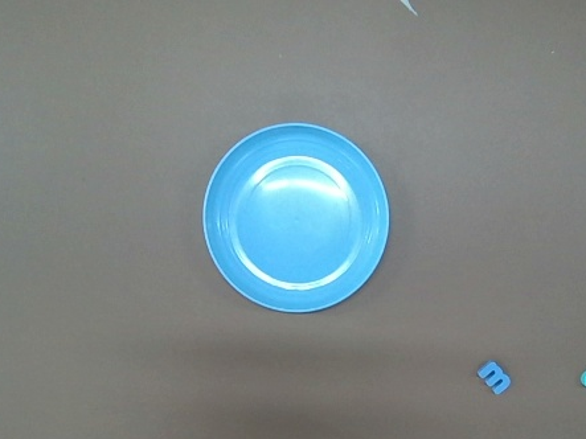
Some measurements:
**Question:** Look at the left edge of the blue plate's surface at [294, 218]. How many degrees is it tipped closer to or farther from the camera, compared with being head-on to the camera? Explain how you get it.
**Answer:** Normal (right, down, forward): x=-0.06, y=-0.01, z=-1.00
Result: 3 degrees farther

